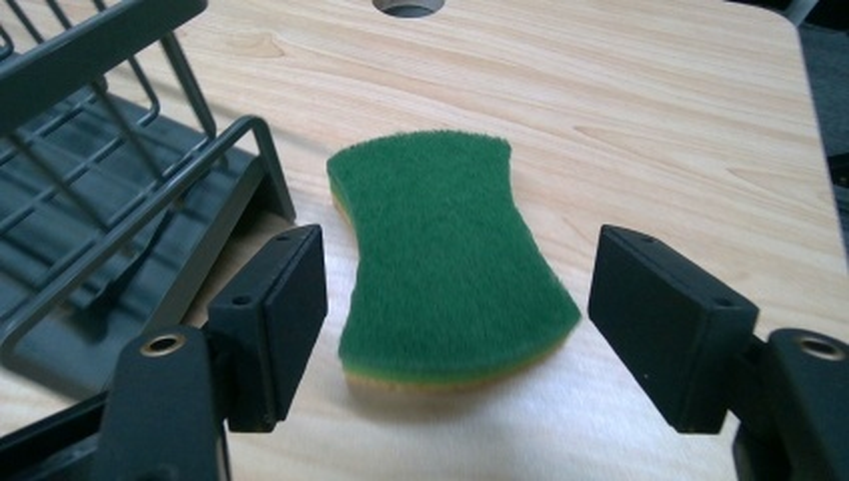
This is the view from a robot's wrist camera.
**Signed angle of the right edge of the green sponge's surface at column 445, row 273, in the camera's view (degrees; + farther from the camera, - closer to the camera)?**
3

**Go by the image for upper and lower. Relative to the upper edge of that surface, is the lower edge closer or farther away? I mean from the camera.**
Closer

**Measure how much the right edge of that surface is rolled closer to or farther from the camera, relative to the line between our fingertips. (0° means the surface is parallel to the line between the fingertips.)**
0°

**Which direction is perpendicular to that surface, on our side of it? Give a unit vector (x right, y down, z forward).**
(0.01, -0.55, -0.83)

